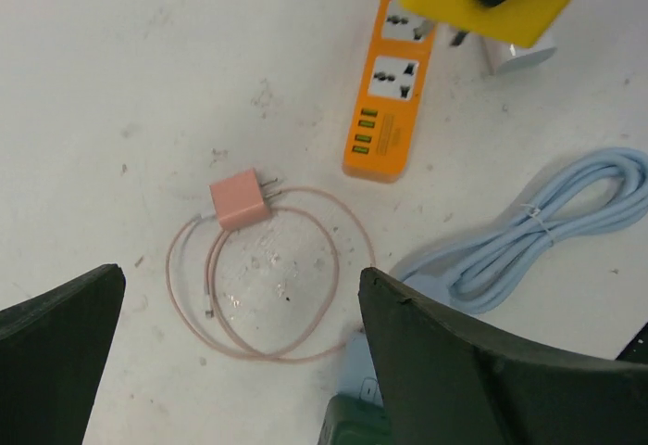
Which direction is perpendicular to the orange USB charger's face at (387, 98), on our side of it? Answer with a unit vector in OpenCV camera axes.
(-0.02, -0.12, -0.99)
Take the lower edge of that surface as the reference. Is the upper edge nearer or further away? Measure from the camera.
further away
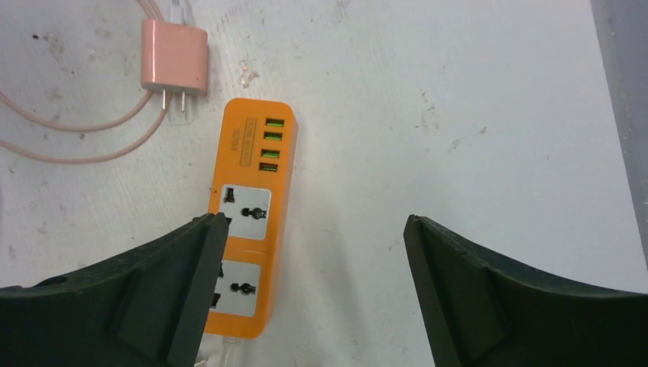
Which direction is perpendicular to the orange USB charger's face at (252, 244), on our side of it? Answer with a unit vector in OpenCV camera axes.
(0.21, -0.07, -0.98)
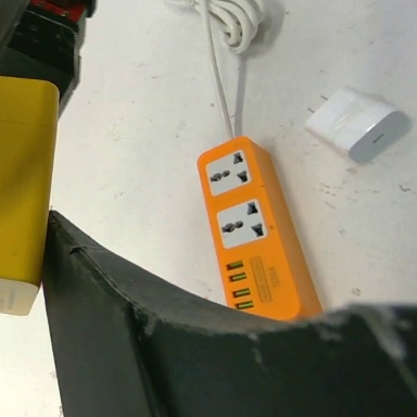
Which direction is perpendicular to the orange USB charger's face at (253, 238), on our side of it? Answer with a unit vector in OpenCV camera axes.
(-0.52, -0.37, -0.77)
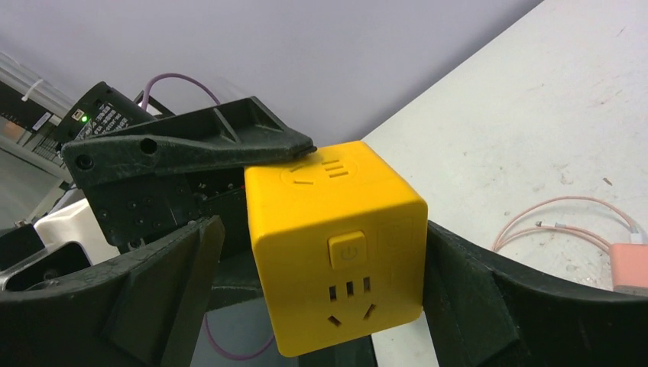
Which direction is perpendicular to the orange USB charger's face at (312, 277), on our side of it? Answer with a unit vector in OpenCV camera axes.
(0.21, 0.44, -0.87)
